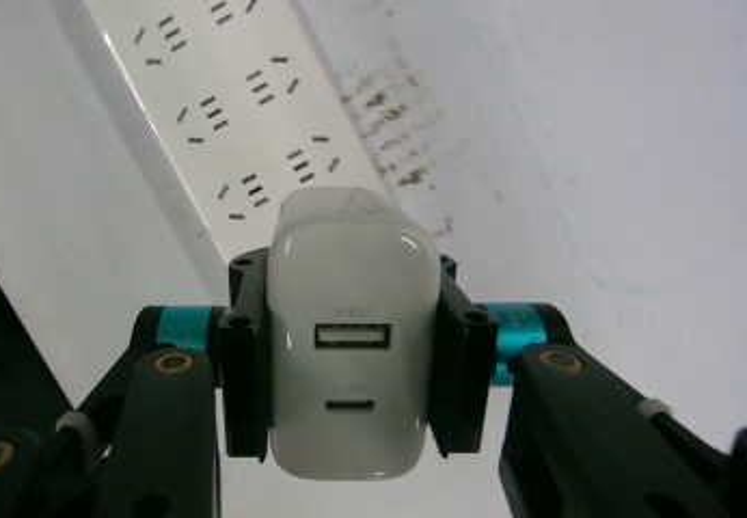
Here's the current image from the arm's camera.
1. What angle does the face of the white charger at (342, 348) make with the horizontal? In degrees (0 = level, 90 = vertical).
6 degrees
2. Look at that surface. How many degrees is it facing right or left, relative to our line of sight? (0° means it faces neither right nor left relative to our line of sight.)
6 degrees right
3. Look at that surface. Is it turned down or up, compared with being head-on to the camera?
down
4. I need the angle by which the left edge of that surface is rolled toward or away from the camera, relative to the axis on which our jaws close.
1 degree away
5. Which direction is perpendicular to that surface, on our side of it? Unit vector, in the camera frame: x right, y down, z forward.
[0.17, 0.23, -0.96]
